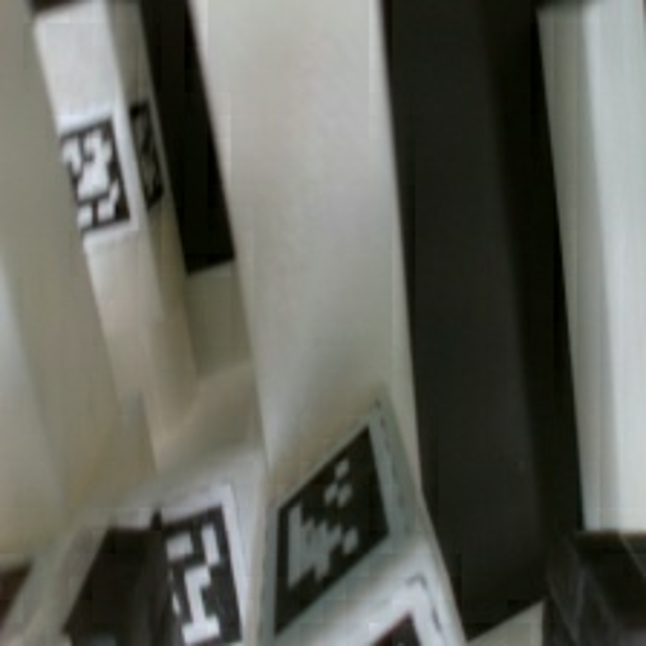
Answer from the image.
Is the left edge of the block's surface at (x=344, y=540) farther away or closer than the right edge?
Farther away
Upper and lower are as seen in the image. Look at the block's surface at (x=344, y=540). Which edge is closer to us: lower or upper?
Lower
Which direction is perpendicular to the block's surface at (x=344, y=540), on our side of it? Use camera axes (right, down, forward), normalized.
[-0.48, -0.82, -0.31]
